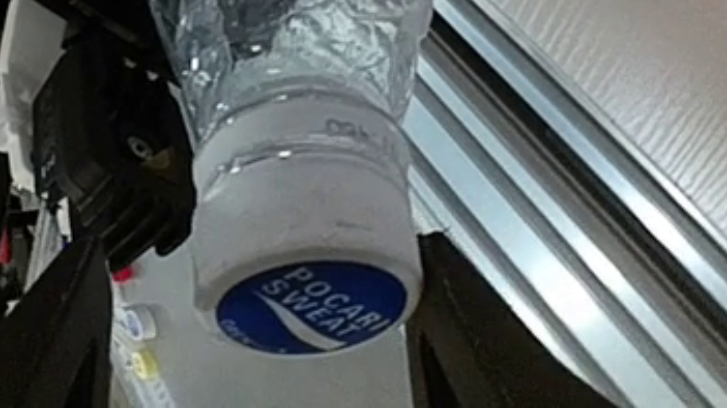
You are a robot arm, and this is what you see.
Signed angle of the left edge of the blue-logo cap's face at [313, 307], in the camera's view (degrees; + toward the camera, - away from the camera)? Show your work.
Normal (right, down, forward): x=0.12, y=0.69, z=-0.71
Result: 6
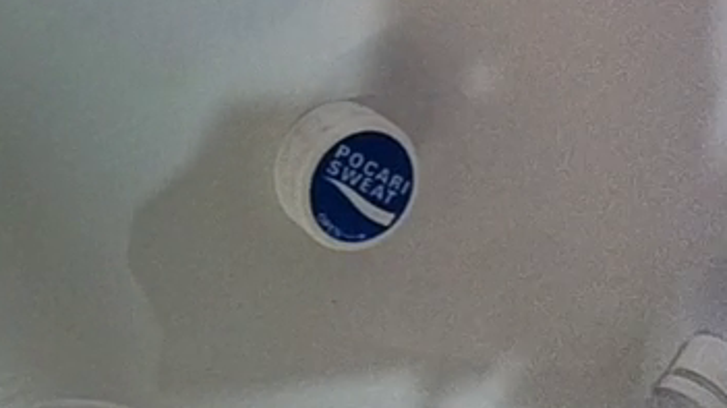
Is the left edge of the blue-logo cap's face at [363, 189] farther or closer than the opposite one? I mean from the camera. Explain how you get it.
Normal (right, down, forward): x=0.41, y=0.31, z=-0.86
Result: closer
